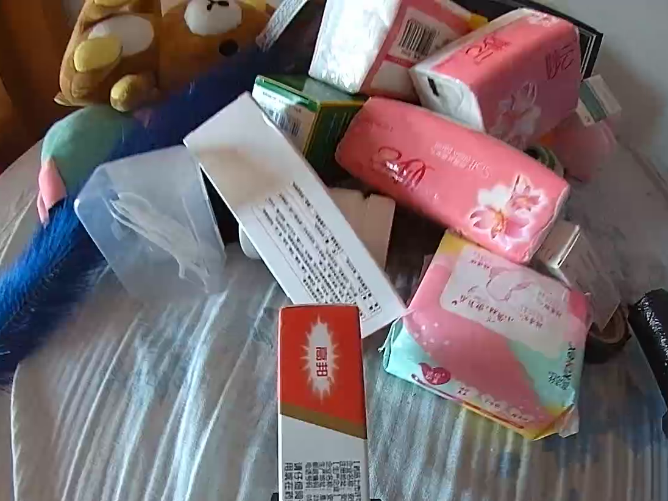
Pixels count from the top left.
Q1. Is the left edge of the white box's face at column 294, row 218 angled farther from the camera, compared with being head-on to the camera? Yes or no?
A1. Yes

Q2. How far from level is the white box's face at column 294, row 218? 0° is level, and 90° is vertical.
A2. 44 deg

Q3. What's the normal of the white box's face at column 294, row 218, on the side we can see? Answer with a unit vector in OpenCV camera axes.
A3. (-0.13, -0.04, -0.99)

